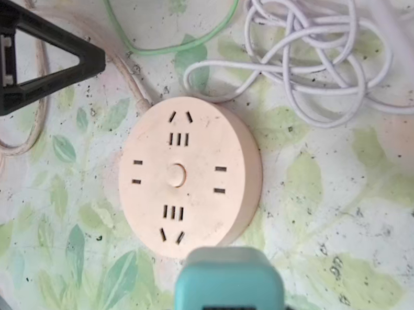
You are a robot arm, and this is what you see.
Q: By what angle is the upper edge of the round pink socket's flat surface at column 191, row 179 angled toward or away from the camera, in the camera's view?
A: 0°.
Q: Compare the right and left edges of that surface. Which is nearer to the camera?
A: The right edge.
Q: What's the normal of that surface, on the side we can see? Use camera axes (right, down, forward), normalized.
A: (-0.46, -0.06, -0.88)
